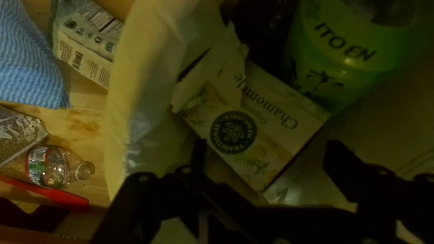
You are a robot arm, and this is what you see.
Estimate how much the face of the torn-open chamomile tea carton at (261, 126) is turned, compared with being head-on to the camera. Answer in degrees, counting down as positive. -20
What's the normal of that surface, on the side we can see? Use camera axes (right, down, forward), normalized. [-0.26, -0.35, -0.90]
